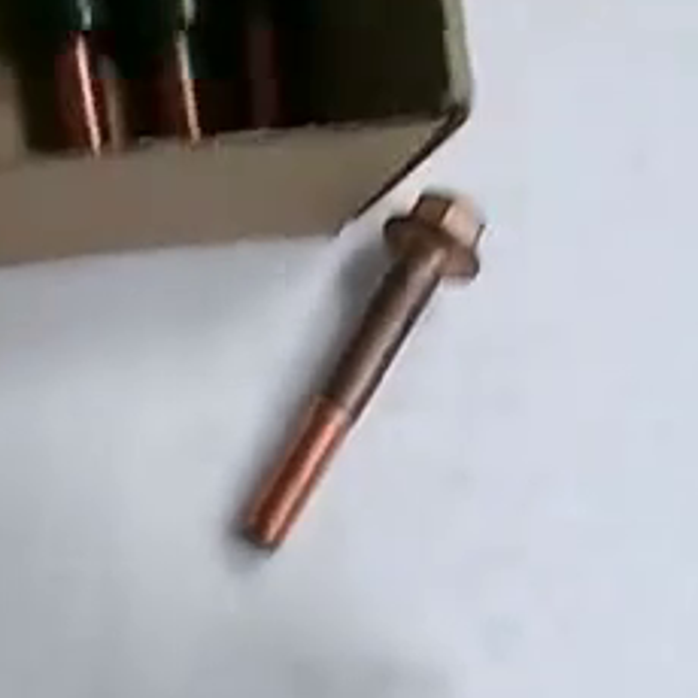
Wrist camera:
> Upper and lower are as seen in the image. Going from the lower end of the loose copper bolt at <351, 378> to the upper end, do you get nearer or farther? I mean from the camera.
Farther.
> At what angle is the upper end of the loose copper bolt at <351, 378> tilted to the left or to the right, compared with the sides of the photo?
Right by 31°.
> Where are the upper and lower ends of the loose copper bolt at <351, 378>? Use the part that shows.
<461, 196> and <250, 545>
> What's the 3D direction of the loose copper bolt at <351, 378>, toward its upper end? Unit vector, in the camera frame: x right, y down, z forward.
x=0.49, y=-0.83, z=0.27
